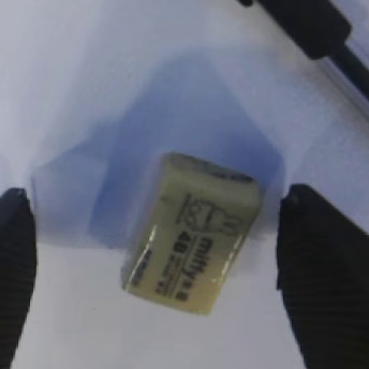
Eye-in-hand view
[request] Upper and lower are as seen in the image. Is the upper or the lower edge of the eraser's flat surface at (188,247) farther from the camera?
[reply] Lower
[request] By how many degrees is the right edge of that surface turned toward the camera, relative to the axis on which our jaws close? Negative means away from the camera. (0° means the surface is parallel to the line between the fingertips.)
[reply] 3
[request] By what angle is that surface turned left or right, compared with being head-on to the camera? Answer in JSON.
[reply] {"direction": "right", "degrees": 1}
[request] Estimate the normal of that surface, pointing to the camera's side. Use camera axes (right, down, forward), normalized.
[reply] [0.01, 0.48, -0.88]
